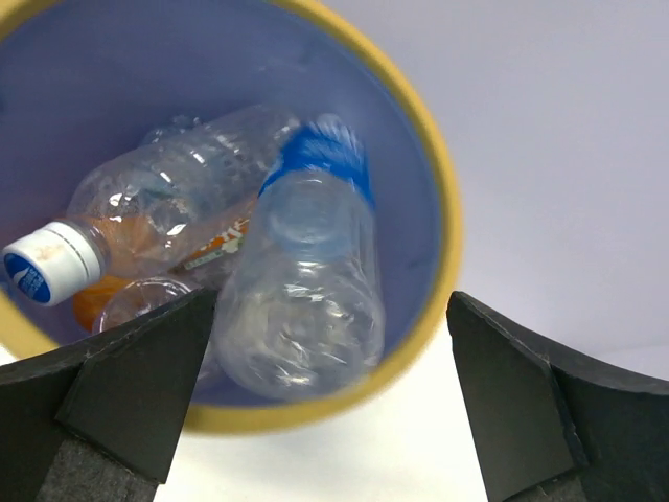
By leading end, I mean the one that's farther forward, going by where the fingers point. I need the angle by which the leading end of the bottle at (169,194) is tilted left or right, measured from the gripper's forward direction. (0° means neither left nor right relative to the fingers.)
25 degrees right
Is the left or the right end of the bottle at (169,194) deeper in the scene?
right
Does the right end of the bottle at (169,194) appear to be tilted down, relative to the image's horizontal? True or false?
false
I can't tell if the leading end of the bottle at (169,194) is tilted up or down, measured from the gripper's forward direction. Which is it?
down
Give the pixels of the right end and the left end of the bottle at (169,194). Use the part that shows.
(294,114) and (20,290)
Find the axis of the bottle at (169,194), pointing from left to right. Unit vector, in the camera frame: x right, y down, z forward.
(0.44, -0.56, 0.70)
